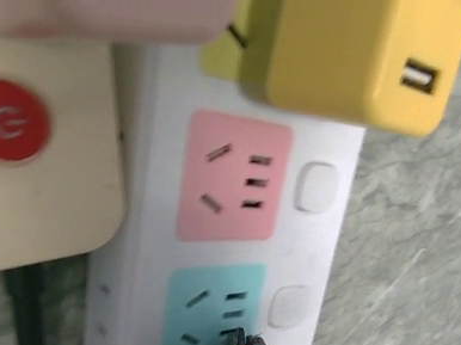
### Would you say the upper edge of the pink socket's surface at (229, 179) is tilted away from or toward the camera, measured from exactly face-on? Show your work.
Normal (right, down, forward): (0.56, 0.21, -0.80)
Result: Toward the camera

